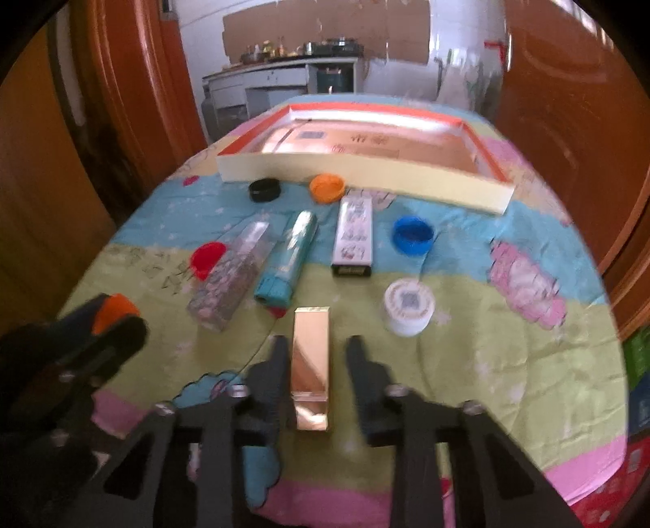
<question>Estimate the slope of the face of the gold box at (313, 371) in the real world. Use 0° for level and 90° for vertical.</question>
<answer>3°</answer>
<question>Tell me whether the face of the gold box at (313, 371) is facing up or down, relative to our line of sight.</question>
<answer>up</answer>
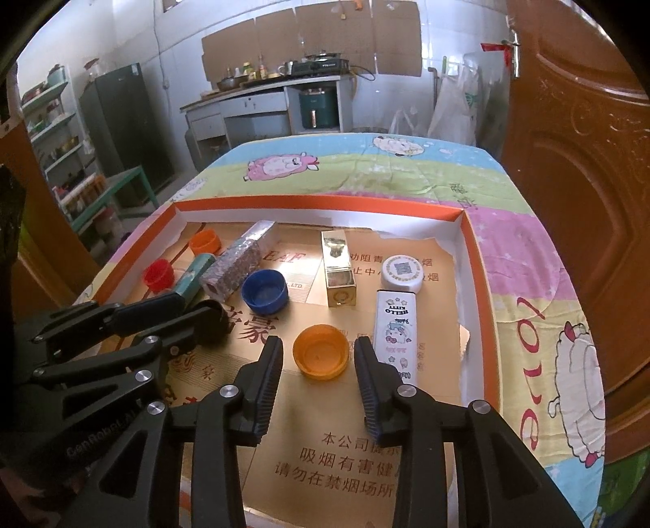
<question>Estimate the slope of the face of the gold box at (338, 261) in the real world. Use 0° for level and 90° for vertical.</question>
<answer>3°</answer>
